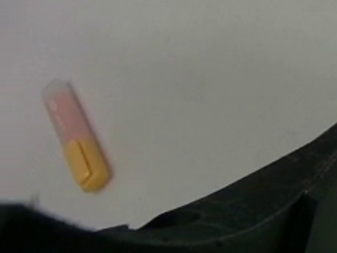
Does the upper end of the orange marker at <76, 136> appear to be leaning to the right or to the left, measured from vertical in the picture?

to the left

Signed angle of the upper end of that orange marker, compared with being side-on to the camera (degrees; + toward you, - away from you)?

-43

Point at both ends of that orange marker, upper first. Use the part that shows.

<53, 81> and <98, 190>

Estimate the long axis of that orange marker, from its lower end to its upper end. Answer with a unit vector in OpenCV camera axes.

[-0.35, -0.68, 0.65]

